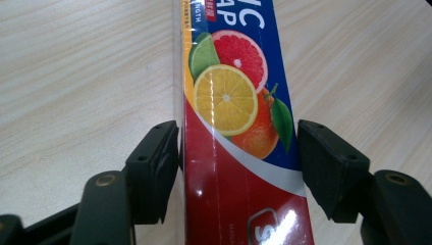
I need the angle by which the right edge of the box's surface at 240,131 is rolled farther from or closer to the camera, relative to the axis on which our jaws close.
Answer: 7° farther
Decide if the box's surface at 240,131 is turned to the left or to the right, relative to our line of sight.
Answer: Right
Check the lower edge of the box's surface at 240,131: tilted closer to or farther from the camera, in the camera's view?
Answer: Closer
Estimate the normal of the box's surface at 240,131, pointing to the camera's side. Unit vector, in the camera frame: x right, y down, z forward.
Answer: x=0.12, y=-0.33, z=-0.94
